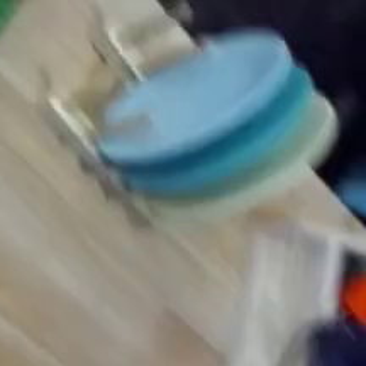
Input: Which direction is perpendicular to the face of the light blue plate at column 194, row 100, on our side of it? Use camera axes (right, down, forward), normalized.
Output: [-0.31, -0.72, -0.62]
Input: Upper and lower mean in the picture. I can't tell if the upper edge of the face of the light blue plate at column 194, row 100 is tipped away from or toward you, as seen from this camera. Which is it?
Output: Away from me.
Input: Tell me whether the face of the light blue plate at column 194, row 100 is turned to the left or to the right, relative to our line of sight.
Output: To the left.
